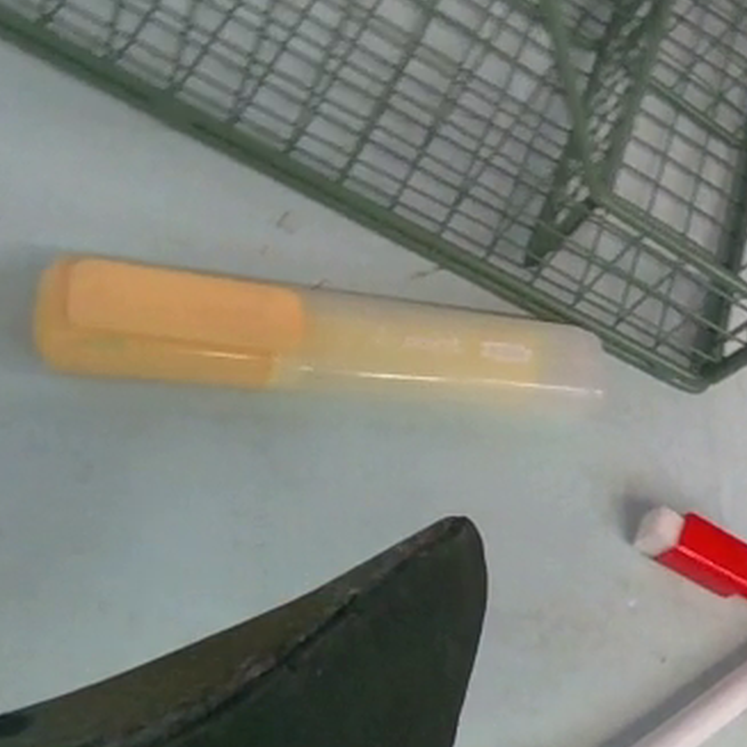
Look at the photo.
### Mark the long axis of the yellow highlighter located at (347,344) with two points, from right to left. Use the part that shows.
(604,368) and (33,314)

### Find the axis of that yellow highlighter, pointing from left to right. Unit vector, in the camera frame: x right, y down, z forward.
x=0.95, y=0.07, z=0.30

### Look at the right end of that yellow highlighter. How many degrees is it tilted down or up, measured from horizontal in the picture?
Down by 5°

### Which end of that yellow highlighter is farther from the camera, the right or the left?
Right

